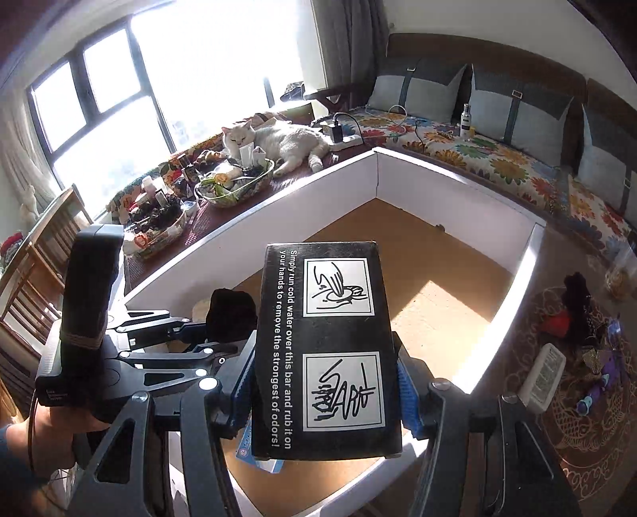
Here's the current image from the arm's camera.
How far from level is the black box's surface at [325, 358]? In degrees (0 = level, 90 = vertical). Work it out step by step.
Normal (right, down, forward): (-0.01, -0.59, -0.81)
Up: (-0.13, -0.69, -0.71)
Result: 11°.
